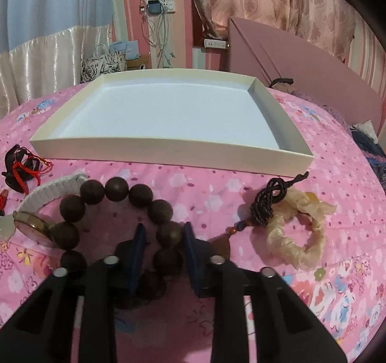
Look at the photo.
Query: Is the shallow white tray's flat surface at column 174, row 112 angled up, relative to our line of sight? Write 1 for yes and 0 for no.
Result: 1
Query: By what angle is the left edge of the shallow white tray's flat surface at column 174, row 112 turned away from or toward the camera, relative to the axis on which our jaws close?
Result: away from the camera by 4 degrees
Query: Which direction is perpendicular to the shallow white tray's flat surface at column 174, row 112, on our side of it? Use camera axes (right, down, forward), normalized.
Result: [0.08, -0.61, -0.79]
